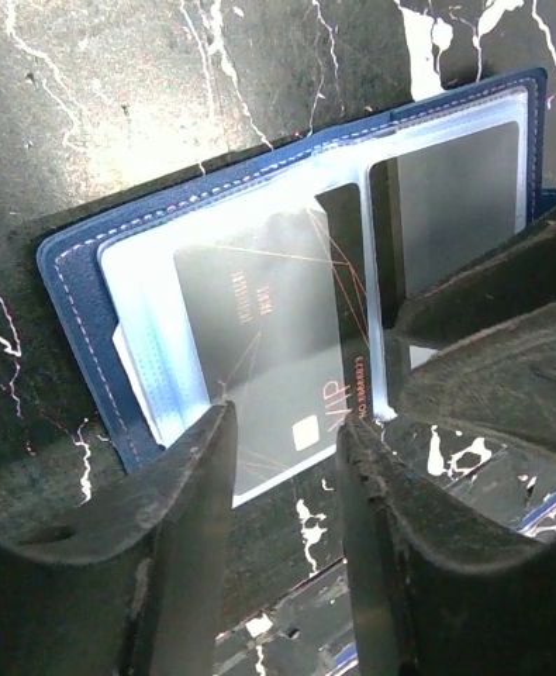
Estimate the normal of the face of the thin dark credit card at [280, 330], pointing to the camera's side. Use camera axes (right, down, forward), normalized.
x=0.51, y=0.38, z=-0.78
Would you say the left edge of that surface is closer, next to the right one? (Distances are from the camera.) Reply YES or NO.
YES
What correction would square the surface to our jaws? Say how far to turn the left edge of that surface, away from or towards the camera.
turn it away from the camera by 31 degrees
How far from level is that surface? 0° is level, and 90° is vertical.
2 degrees
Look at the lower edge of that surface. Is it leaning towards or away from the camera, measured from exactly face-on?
away
